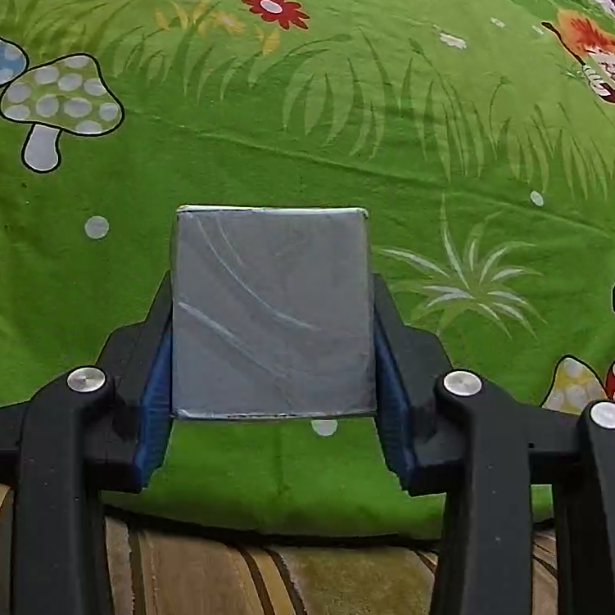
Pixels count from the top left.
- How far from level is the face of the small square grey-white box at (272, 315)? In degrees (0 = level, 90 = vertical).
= 20 degrees
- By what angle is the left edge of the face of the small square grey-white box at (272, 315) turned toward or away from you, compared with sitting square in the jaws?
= 2 degrees away
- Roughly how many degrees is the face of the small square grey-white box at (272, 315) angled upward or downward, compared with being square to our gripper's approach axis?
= 40 degrees up
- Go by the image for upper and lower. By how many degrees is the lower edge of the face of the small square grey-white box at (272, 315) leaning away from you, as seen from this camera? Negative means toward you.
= -6
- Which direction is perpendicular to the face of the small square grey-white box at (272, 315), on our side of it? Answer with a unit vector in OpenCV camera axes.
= x=0.05, y=-0.12, z=-0.99
